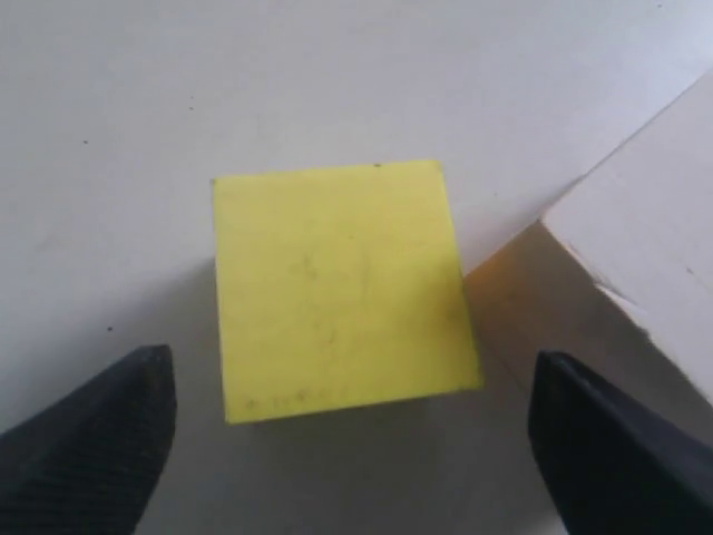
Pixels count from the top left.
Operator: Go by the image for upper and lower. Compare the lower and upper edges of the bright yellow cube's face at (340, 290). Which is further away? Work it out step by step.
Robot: Normal (right, down, forward): [0.10, -0.26, -0.96]
Result: The upper edge
